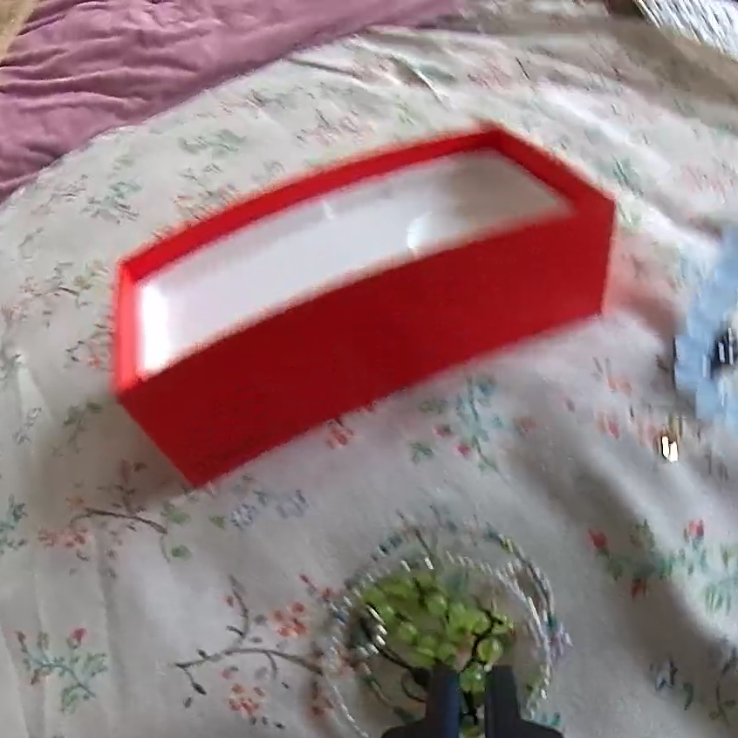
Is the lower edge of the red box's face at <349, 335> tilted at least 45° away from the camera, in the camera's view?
No

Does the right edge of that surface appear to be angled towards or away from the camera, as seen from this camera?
Away

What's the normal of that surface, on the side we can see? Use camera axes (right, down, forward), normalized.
(0.33, 0.60, -0.73)

